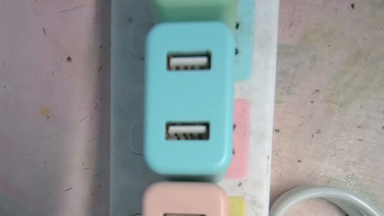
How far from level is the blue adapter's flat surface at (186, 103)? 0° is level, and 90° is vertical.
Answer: 2°
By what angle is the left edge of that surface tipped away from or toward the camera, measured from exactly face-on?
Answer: away by 4°
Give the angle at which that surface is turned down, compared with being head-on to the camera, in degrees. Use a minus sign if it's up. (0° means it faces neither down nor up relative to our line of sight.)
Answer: -19
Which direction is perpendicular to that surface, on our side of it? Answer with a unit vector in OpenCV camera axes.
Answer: [-0.05, -0.31, -0.95]
